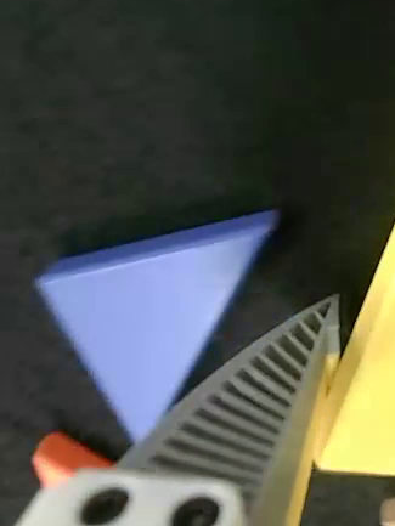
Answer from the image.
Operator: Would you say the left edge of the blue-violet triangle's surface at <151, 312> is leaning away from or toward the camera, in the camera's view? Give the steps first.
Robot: Normal (right, down, forward): [-0.31, 0.45, -0.84]
Result: away
